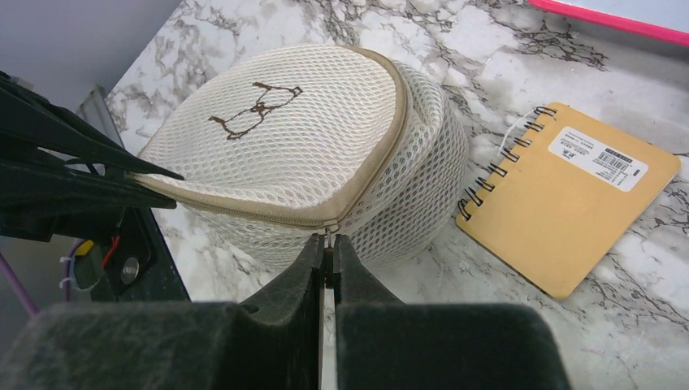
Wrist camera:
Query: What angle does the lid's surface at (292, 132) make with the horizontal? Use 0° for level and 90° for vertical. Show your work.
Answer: Normal (right, down, forward): (-0.20, -0.56, -0.80)
Up: (-0.46, -0.30, -0.84)
Result: 21 degrees
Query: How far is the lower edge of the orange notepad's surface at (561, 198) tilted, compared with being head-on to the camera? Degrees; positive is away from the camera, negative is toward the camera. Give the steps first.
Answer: Normal (right, down, forward): (-0.46, -0.25, -0.85)
Result: -14
